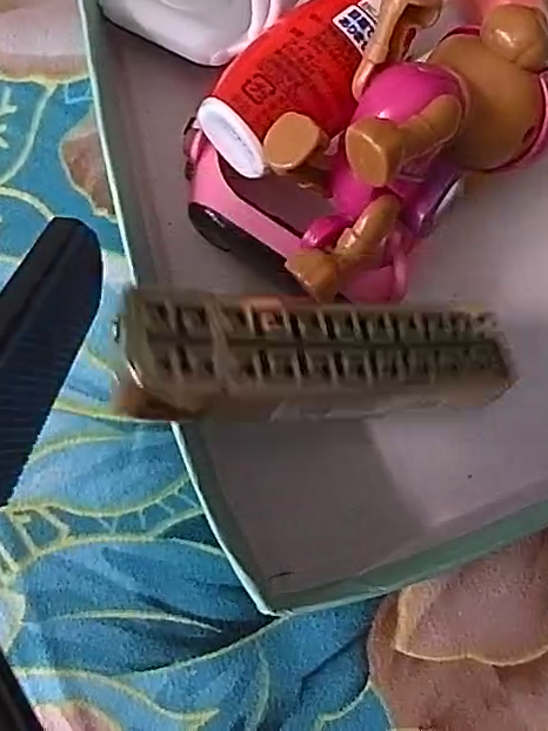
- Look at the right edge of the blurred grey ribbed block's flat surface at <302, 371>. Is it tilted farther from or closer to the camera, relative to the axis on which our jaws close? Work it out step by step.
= Normal (right, down, forward): [0.35, -0.18, -0.92]
Line between the fingertips: [1.00, 0.02, -0.06]
Result: Farther.
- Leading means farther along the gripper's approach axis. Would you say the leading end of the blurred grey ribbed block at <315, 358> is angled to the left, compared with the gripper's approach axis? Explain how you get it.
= Ends: right <513, 355>; left <118, 344>
Axis, left to right (right, down, forward): [0.93, 0.03, 0.36]
Fingers: [0.06, -0.67, 0.74]
Result: No.
